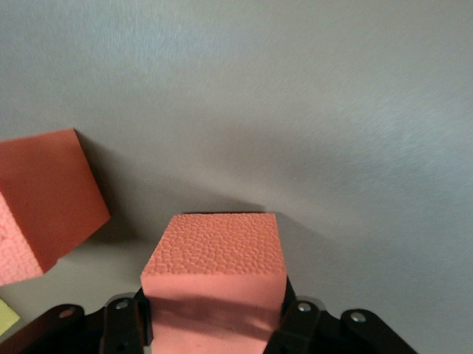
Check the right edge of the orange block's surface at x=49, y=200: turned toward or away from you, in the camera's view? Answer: away
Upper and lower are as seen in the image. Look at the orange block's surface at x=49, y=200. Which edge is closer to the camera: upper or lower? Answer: the lower edge
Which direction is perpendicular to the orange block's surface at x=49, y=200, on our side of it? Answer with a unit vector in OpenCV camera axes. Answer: (0.96, -0.25, -0.14)
